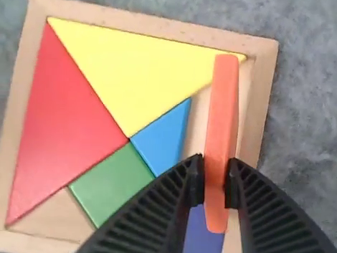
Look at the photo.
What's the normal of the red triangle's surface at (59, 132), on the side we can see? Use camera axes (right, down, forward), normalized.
(-0.18, -0.02, -0.98)
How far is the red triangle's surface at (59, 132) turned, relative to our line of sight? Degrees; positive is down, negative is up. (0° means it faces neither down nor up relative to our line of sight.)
0
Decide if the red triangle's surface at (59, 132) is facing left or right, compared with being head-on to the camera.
left
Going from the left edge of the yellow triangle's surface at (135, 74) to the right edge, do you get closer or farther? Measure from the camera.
closer
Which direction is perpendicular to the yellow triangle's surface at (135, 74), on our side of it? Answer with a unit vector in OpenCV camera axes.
(-0.16, -0.02, -0.99)
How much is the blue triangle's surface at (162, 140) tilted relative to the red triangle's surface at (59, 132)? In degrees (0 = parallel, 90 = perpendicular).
2 degrees
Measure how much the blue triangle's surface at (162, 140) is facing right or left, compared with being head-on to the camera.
left by 9 degrees
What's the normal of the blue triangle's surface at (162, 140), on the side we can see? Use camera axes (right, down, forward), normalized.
(-0.14, -0.02, -0.99)
